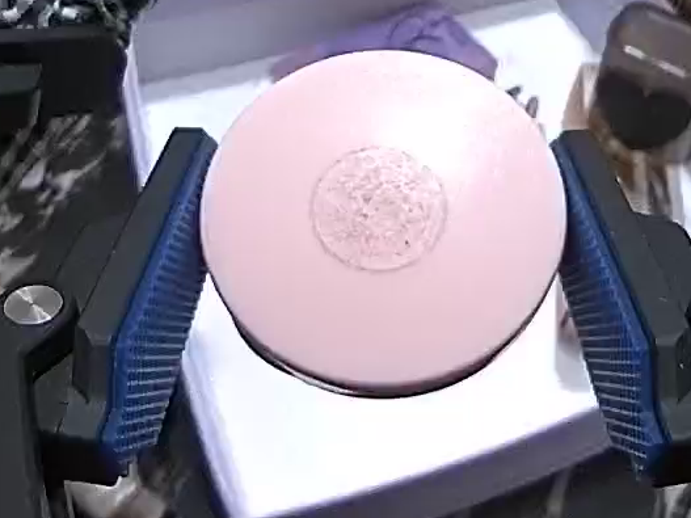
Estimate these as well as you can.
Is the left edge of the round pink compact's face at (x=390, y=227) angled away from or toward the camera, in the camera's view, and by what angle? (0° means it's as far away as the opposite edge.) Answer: away by 2 degrees
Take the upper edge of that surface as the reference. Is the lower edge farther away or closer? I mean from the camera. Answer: closer
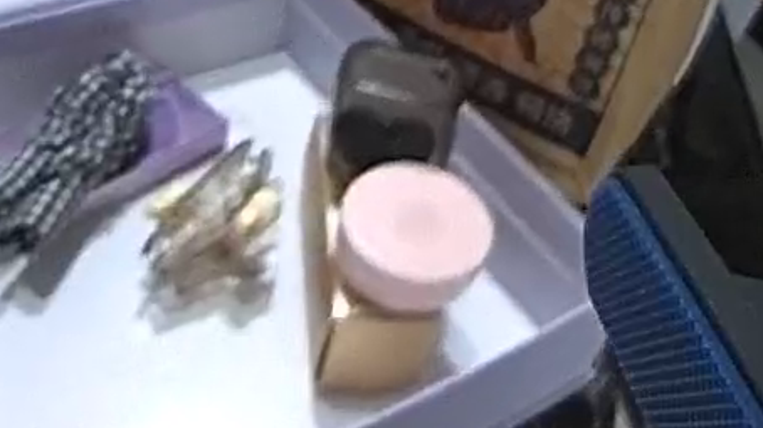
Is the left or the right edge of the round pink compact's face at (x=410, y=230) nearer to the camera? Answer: left
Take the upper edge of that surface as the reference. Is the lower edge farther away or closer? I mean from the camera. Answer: closer
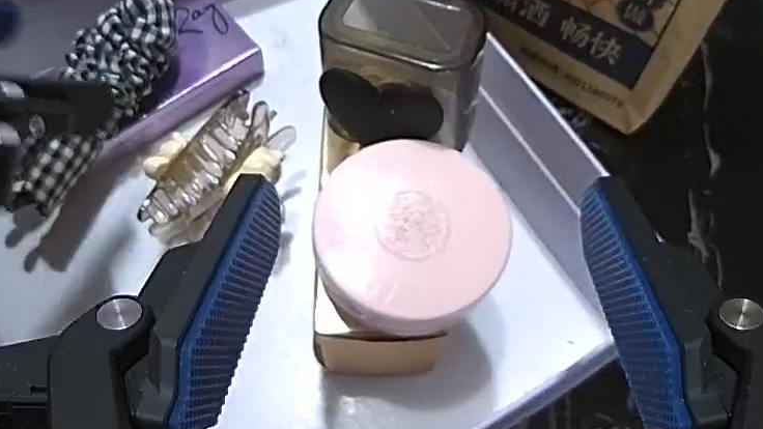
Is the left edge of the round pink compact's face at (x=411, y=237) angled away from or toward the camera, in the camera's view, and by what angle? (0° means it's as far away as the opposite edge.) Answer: toward by 4 degrees
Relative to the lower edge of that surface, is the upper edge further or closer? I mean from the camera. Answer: further
